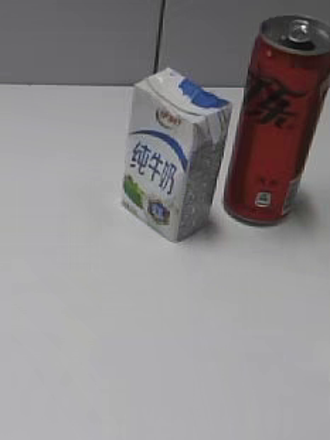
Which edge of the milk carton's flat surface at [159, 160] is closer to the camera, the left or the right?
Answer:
right
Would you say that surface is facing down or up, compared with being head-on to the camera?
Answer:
down
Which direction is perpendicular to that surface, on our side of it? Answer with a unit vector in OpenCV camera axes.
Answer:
[-0.71, 0.37, -0.60]
